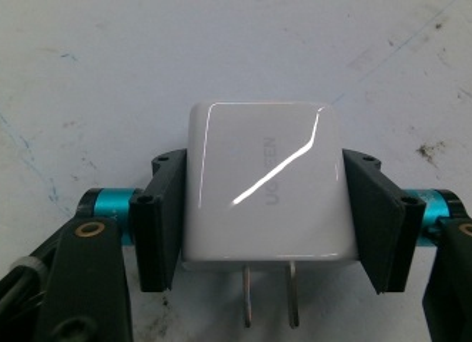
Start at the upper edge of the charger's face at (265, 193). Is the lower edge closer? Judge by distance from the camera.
Yes
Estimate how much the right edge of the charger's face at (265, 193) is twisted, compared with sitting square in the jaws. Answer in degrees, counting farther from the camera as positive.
2
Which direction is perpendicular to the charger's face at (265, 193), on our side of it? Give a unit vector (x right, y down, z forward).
[0.03, -0.35, -0.94]
